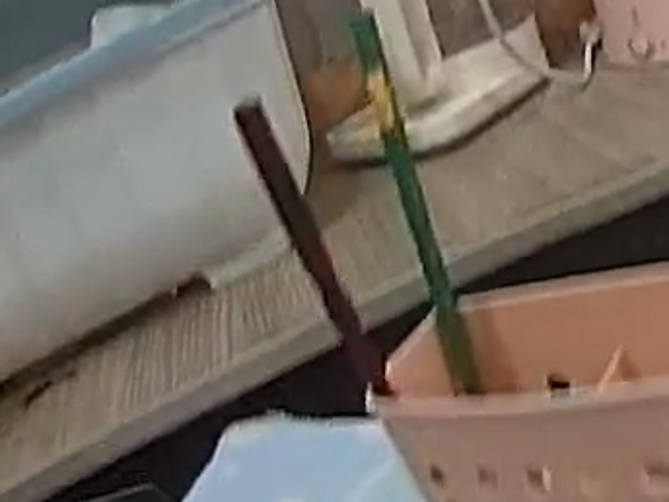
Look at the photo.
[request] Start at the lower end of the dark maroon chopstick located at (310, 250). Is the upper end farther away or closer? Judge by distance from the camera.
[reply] Closer.
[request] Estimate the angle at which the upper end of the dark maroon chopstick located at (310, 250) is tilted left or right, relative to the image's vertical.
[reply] 25 degrees left.
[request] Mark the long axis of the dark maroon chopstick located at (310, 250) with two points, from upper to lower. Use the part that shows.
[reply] (244, 101) and (384, 397)
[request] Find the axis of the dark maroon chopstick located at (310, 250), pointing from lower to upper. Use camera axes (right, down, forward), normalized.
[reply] [-0.43, -0.85, -0.30]
